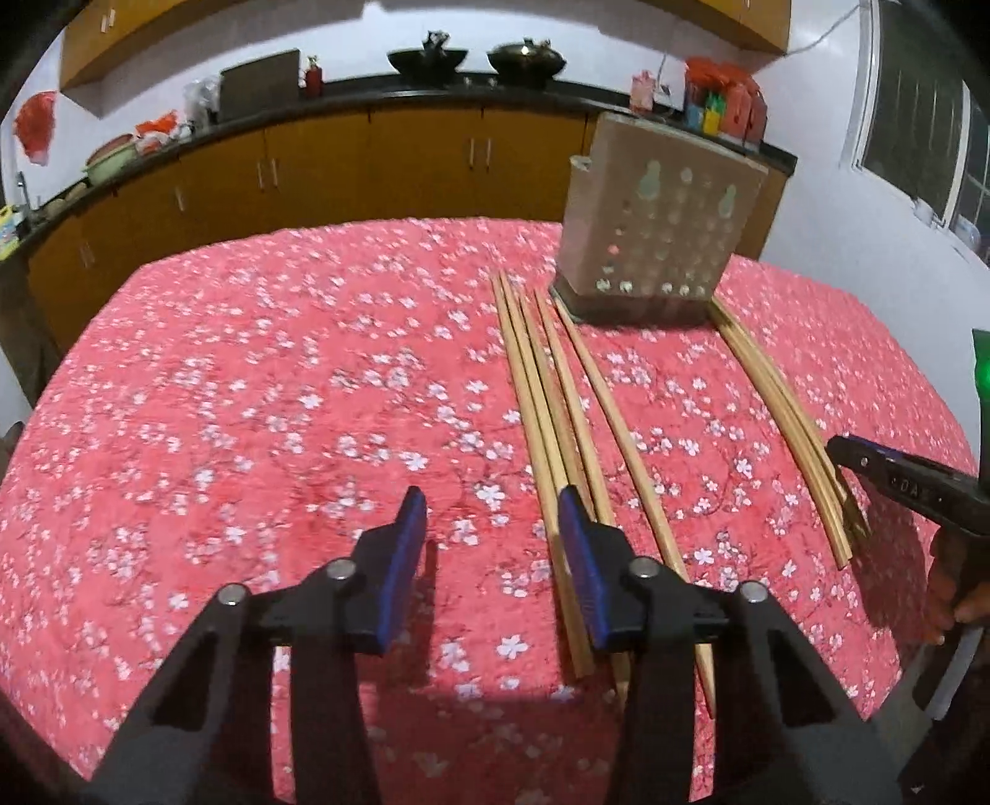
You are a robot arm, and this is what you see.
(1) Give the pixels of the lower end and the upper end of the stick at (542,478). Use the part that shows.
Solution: (582,677) and (494,277)
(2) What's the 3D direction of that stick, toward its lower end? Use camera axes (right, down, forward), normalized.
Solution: x=0.12, y=0.74, z=-0.66
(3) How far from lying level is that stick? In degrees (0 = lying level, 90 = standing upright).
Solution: 0 degrees
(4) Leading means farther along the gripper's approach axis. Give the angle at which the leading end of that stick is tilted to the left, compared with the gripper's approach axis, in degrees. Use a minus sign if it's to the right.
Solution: 8
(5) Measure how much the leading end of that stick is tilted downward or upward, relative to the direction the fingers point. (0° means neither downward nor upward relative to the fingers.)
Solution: Up by 33 degrees
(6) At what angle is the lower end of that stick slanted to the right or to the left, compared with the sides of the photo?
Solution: Right by 12 degrees
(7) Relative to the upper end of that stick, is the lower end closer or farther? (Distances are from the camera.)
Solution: Closer
